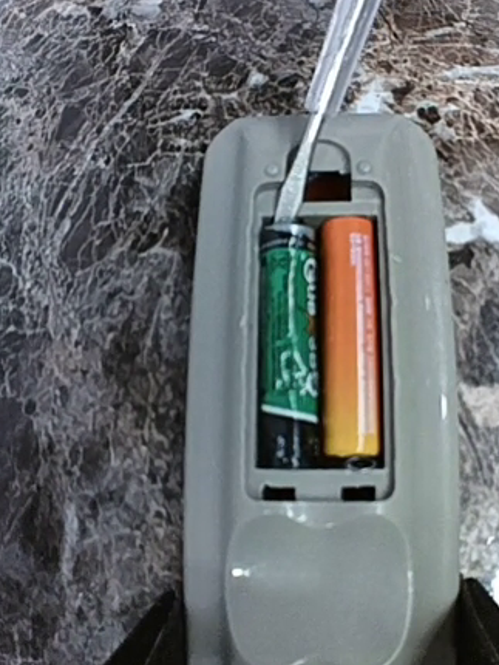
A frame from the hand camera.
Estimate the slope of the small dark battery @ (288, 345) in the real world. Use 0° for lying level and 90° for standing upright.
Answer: 2°.
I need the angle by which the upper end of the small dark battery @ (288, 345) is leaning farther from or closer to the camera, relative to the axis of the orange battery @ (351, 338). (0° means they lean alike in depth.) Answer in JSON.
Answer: {"direction": "closer", "degrees": 2}
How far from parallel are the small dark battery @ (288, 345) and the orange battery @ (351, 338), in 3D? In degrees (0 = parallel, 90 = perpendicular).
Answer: 2°.
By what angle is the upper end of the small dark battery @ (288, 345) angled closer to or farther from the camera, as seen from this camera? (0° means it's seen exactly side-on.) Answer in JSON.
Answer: {"direction": "farther", "degrees": 12}
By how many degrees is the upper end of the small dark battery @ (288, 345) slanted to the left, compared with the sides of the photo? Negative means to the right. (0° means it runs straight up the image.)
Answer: 1
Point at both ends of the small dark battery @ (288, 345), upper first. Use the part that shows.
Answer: (286, 223) and (291, 468)
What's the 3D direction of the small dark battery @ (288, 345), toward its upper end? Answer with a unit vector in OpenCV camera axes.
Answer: (0.00, -0.97, 0.22)
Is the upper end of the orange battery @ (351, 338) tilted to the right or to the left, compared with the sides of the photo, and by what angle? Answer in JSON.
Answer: {"direction": "left", "degrees": 2}
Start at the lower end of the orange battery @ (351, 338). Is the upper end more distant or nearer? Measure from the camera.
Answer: More distant.
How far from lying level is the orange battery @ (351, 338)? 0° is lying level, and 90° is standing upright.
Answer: 0°.
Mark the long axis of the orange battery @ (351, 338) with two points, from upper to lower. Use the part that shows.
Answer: (346, 217) and (354, 458)
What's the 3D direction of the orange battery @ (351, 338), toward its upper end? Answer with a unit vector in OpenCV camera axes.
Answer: (0.01, -0.97, 0.25)
